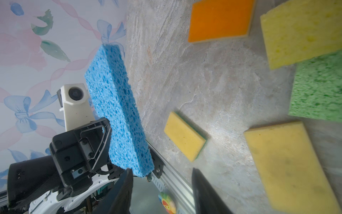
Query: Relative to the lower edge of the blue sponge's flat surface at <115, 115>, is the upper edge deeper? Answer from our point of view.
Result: no
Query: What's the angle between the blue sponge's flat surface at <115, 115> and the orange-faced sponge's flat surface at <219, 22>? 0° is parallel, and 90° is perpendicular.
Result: 8°
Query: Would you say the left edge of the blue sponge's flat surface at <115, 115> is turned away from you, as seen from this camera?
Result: yes
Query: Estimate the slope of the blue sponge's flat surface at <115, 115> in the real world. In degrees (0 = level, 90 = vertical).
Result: 11°
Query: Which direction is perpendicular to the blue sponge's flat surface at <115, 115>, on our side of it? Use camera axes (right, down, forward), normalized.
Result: x=-0.62, y=0.26, z=-0.74
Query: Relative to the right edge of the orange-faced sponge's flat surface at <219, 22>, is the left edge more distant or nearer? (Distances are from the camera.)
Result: more distant
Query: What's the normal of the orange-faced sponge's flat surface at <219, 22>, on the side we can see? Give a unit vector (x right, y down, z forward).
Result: x=-0.71, y=0.16, z=-0.69
